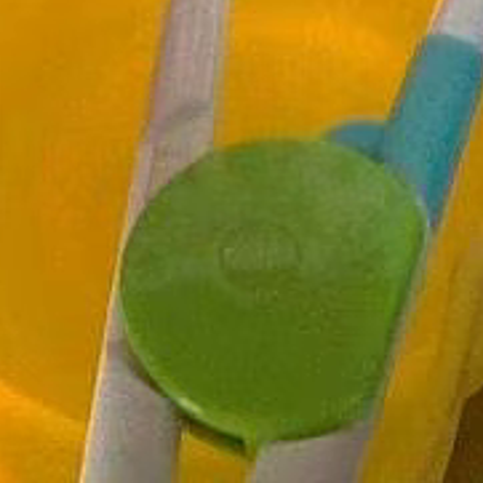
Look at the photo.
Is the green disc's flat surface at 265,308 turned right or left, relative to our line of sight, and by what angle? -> Left by 3°.
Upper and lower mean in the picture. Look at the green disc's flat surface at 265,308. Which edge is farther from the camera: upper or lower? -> The upper edge.
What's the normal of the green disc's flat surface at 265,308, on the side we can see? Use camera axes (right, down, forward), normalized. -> x=-0.07, y=-0.53, z=-0.85
